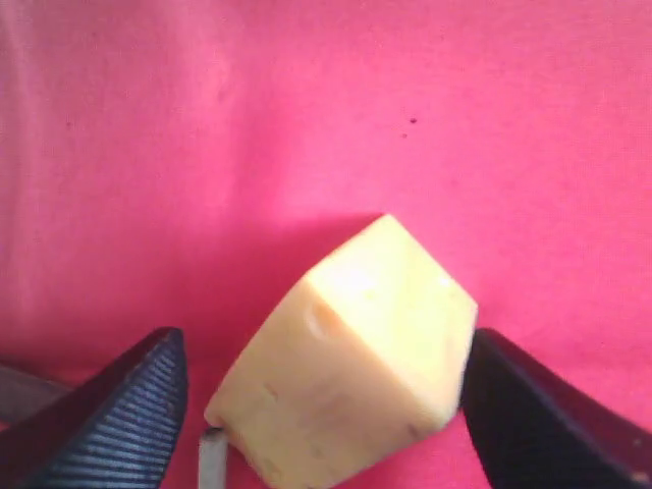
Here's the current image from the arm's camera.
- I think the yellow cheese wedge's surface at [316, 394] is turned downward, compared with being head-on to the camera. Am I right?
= yep
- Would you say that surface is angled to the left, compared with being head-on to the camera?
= yep
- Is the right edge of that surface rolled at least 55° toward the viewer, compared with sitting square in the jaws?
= nope
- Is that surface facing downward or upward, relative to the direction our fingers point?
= downward
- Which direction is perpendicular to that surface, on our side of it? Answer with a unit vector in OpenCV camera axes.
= [-0.55, 0.42, -0.72]
